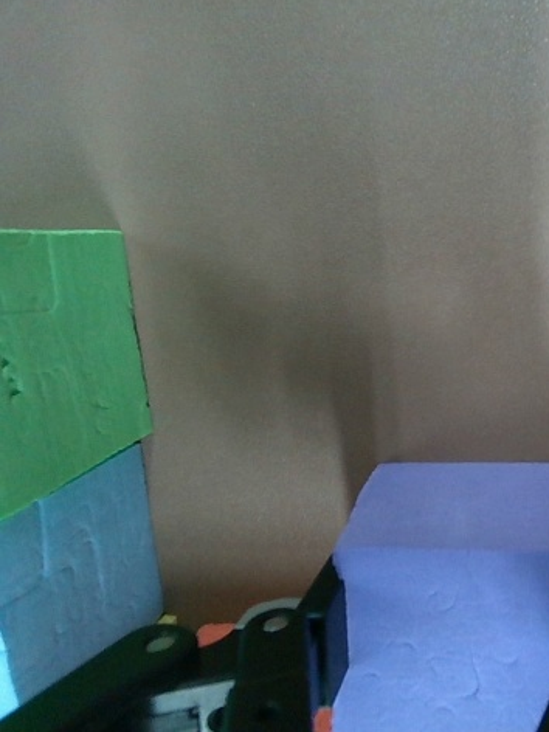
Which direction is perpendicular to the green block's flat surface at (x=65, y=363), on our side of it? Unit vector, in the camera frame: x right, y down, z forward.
(0.93, -0.03, -0.38)
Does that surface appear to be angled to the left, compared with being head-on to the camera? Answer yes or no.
no
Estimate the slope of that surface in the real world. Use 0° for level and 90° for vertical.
89 deg
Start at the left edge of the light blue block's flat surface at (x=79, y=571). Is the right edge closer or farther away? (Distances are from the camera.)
farther away
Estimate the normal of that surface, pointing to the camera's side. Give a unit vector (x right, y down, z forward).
(0.93, 0.00, -0.36)
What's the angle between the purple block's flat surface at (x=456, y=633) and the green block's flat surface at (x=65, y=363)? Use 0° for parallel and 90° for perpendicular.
90 deg
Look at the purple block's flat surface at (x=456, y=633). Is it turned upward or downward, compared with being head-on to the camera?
downward
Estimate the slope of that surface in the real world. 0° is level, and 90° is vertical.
8 deg
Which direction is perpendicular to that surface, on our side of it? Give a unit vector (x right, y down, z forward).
(-0.37, 0.09, -0.92)
